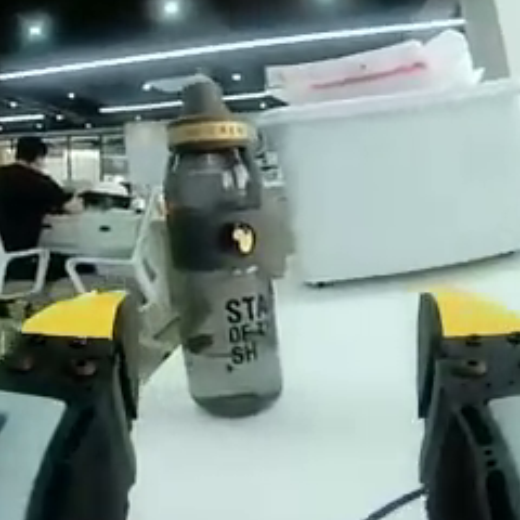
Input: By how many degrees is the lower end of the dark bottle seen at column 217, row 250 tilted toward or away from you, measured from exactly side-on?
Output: Away from me by 5 degrees.
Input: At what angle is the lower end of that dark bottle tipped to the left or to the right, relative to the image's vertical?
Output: To the right by 7 degrees.
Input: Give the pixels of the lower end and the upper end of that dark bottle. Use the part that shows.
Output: column 240, row 415 and column 201, row 81
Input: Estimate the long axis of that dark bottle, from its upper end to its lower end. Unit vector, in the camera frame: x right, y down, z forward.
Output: (0.11, 0.99, 0.10)
